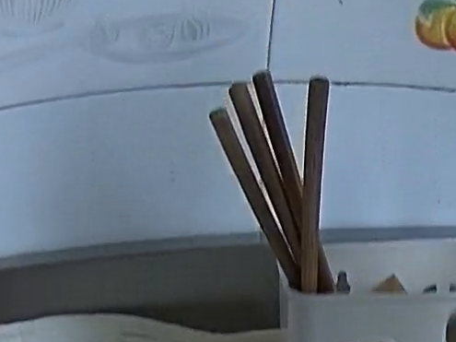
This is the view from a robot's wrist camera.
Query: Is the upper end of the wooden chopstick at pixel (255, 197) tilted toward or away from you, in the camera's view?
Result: toward
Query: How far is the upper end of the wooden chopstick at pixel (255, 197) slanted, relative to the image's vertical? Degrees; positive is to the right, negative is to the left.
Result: -25
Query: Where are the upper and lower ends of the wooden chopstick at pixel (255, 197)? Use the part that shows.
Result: (214, 109) and (298, 285)
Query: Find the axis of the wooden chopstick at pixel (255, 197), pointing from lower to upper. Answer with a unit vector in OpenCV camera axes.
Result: x=-0.42, y=-0.82, z=-0.39
